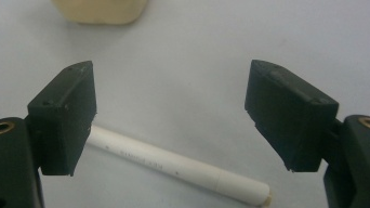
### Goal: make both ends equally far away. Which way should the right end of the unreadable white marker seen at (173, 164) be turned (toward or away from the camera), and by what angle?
Turn it away from the camera by 9°

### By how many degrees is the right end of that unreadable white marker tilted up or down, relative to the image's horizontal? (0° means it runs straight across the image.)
Down by 21°

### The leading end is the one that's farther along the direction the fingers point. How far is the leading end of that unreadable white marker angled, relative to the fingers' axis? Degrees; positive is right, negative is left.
-68

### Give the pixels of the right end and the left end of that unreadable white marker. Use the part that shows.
(269, 200) and (89, 132)

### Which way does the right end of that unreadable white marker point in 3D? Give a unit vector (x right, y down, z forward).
x=0.95, y=0.27, z=-0.16

